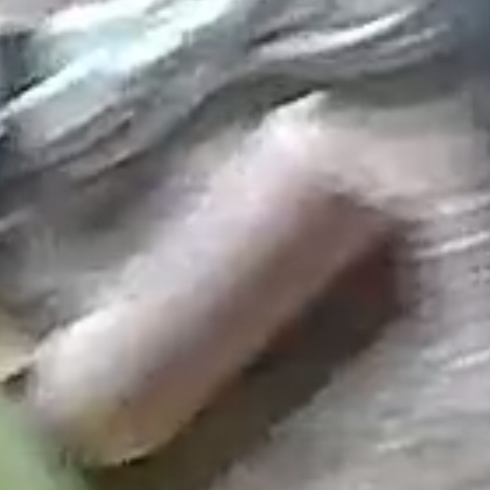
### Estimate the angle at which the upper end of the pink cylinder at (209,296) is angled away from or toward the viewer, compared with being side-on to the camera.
18 degrees toward

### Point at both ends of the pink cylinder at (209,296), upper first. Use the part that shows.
(358,146) and (61,446)

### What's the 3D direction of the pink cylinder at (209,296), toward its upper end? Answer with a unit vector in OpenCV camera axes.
(0.68, -0.68, -0.28)

